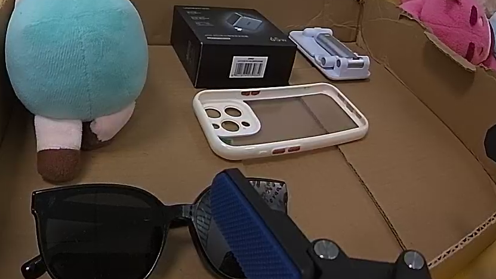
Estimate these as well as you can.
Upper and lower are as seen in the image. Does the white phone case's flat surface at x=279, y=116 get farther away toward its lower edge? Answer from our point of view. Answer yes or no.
no

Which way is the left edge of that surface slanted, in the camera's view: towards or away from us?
towards

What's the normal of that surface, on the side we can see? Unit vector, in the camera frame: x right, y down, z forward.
[0.23, -0.77, -0.59]

